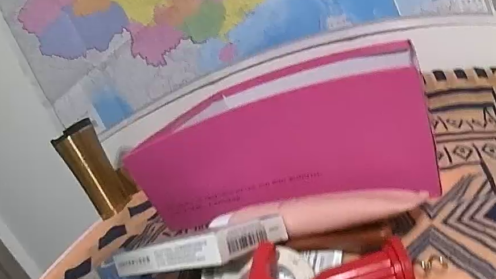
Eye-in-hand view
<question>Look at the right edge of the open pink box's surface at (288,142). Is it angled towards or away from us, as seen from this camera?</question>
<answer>Towards</answer>
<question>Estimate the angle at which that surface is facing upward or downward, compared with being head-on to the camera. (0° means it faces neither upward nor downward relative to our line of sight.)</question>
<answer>Down by 24°</answer>
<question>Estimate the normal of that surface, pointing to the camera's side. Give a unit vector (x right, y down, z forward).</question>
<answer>x=-0.38, y=0.40, z=-0.84</answer>
